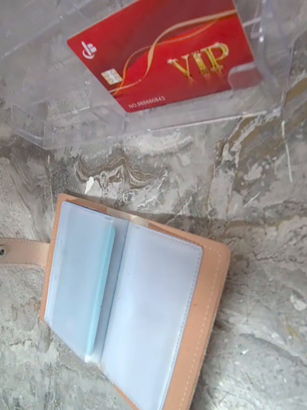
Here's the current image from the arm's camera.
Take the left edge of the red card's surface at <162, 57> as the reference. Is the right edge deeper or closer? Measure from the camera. Closer
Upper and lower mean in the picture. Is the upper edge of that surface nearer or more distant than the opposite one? Nearer
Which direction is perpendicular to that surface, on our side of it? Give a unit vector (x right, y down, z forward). x=-0.30, y=0.90, z=-0.31
